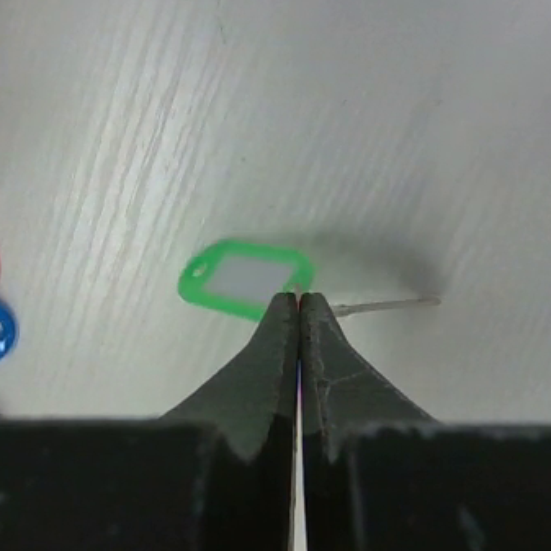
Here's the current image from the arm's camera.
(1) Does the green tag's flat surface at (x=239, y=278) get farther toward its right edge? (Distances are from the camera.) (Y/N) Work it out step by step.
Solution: Normal (right, down, forward): [-0.16, 0.29, -0.94]
Result: N
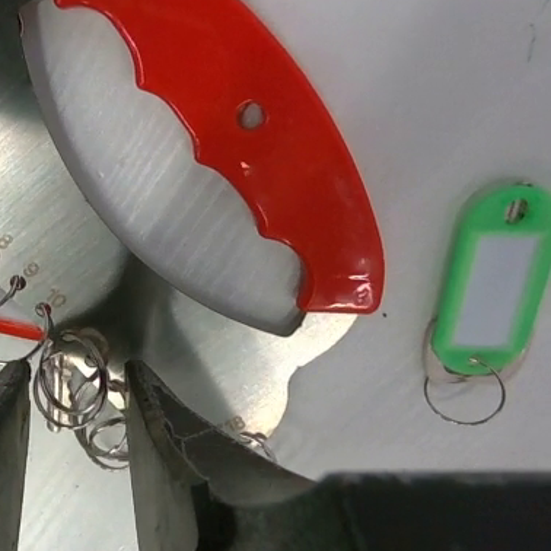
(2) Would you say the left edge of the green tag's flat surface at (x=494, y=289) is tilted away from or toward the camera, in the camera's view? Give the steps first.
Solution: Normal (right, down, forward): [0.16, 0.33, -0.93]
Result: toward the camera
